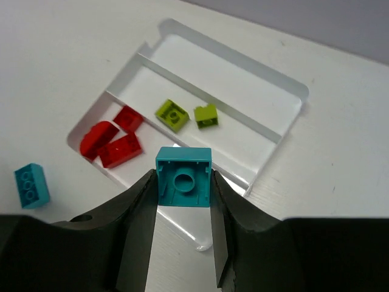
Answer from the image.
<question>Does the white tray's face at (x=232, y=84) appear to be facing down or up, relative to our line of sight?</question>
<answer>Up.</answer>
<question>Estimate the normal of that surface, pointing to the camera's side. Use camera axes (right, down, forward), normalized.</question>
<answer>(-0.15, -0.28, -0.95)</answer>
